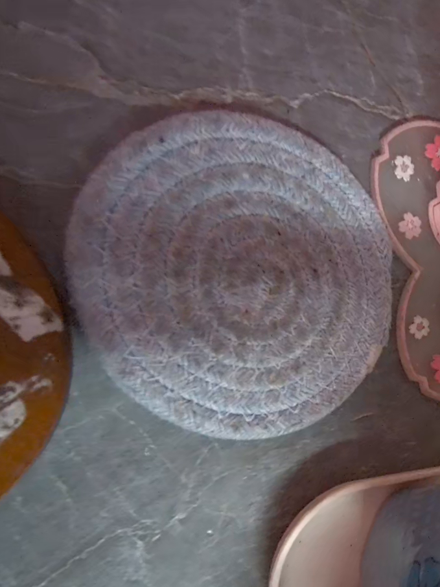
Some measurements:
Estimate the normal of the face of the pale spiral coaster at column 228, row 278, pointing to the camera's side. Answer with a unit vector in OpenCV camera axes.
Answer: x=0.10, y=-0.11, z=-0.99
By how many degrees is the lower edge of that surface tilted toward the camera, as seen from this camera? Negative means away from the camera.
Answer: 8
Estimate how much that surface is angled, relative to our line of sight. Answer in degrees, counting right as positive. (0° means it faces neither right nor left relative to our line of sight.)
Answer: 7
